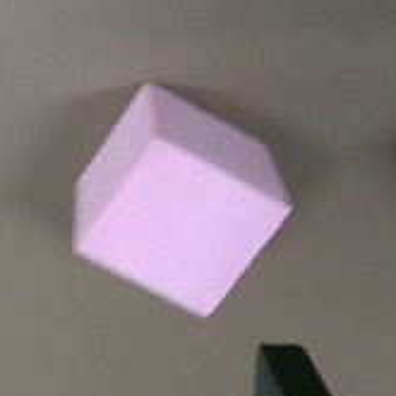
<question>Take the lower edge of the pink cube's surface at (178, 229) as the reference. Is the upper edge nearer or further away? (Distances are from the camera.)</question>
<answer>nearer</answer>
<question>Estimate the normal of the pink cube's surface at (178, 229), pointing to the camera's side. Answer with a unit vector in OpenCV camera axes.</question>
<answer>[0.11, 0.45, -0.88]</answer>
